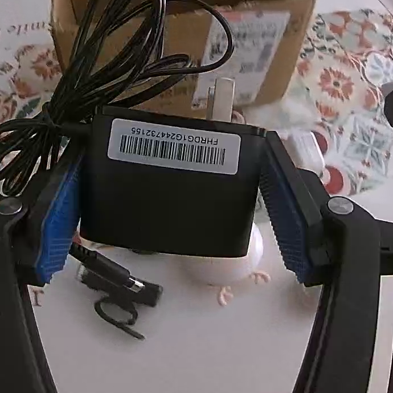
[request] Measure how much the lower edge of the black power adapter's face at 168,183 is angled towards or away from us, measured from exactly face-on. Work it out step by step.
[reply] Normal (right, down, forward): x=0.13, y=0.17, z=-0.98
Result: Away by 8°.
